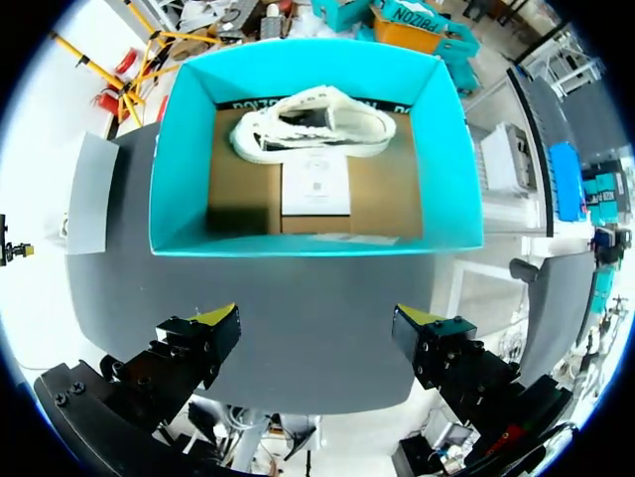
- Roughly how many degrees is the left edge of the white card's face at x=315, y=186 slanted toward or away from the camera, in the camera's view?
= 0°
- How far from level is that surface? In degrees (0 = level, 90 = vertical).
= 0°
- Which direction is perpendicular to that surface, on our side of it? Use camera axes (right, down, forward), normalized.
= (0.01, 0.04, -1.00)
